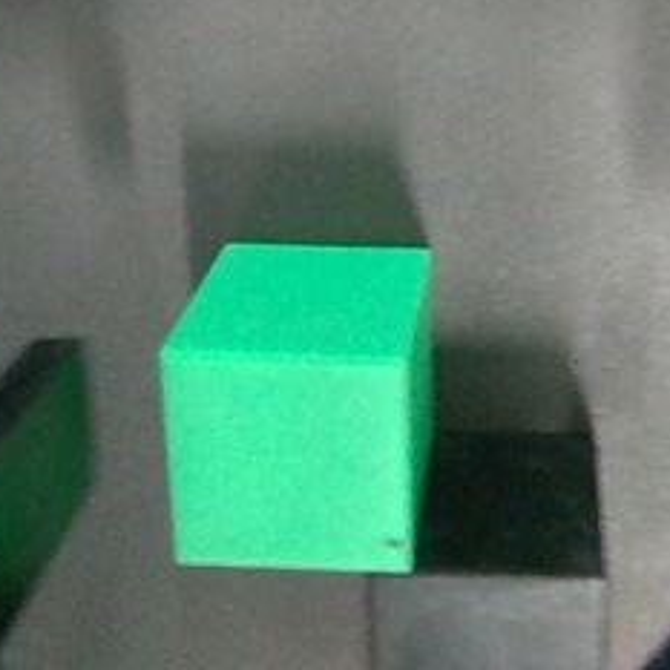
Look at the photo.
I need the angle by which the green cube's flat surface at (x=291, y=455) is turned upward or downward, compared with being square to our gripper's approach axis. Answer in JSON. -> {"direction": "down", "degrees": 2}
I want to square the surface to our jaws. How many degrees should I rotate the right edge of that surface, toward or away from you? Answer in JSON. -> {"turn": "away", "degrees": 2}
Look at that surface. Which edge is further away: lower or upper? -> The lower edge
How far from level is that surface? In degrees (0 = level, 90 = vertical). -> 5°
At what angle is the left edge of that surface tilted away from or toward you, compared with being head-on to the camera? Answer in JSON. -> {"direction": "away", "degrees": 12}
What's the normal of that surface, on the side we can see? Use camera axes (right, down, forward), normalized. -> [-0.15, 0.41, -0.90]
